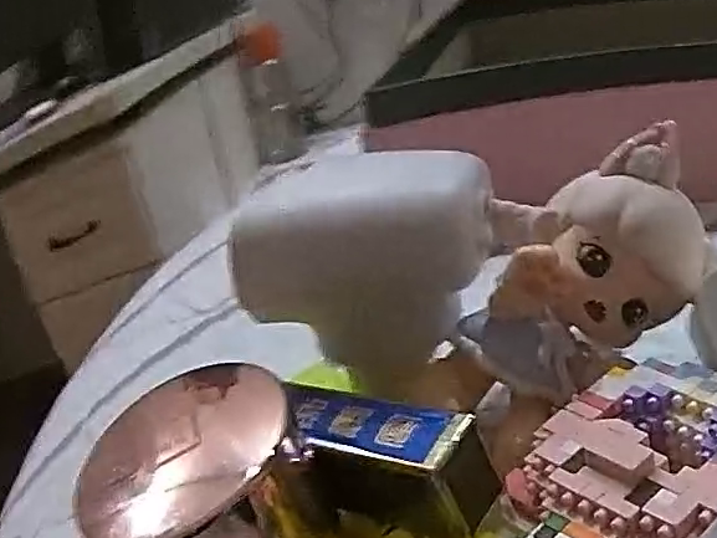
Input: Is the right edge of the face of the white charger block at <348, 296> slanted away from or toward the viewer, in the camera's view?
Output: Toward the viewer.
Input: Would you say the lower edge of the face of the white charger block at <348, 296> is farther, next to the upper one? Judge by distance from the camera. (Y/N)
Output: Y
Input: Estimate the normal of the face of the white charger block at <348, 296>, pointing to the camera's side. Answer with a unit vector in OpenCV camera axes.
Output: x=-0.26, y=0.33, z=-0.91
